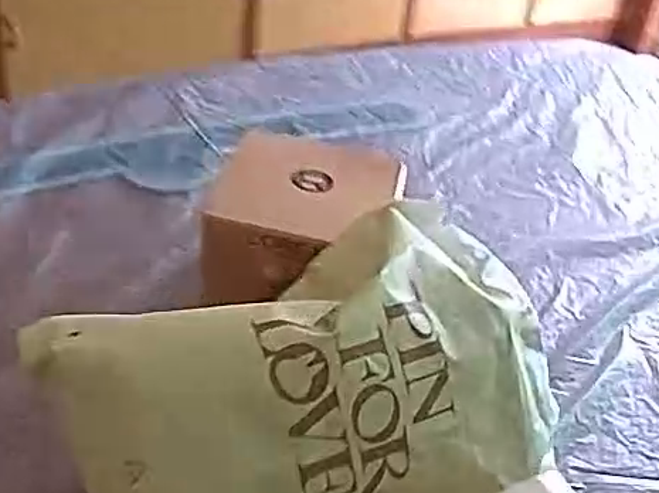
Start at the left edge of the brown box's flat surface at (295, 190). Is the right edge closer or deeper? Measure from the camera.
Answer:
deeper
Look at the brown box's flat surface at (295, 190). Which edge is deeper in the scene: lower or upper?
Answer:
upper
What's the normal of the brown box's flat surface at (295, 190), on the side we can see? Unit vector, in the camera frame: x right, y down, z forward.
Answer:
[0.15, -0.77, -0.62]
